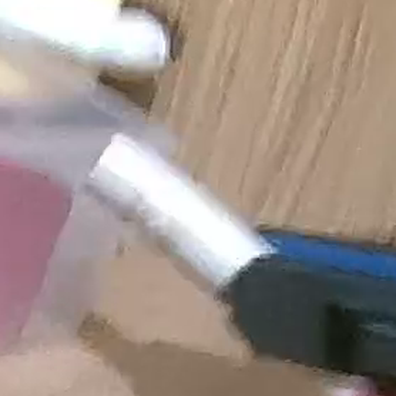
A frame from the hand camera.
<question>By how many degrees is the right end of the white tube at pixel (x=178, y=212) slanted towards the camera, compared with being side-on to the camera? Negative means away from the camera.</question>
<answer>6</answer>
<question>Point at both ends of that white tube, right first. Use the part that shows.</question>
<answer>(x=250, y=275) and (x=103, y=152)</answer>
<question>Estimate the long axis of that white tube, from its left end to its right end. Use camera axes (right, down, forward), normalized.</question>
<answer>[0.80, 0.60, -0.09]</answer>
